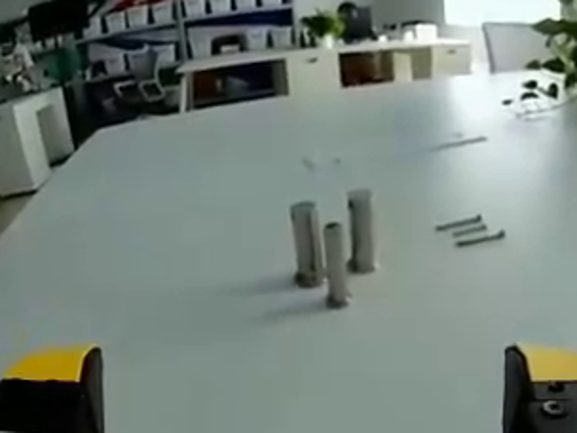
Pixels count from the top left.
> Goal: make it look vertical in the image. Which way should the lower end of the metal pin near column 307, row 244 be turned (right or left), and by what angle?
turn it 5 degrees left
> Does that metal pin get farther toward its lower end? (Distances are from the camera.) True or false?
true
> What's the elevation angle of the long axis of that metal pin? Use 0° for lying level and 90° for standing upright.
88 degrees
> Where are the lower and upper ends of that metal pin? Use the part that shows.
column 311, row 287 and column 303, row 202
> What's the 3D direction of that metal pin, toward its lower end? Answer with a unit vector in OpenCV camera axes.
x=0.10, y=0.90, z=0.42
